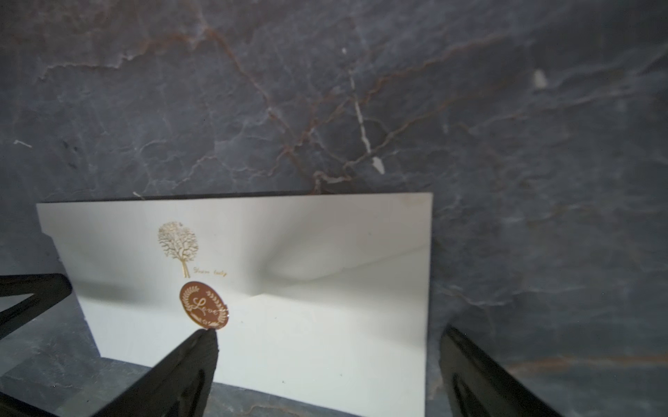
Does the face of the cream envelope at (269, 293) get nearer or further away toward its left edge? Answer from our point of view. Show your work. Normal (right, down, forward): x=-0.24, y=0.31, z=-0.92
Result: Further away.
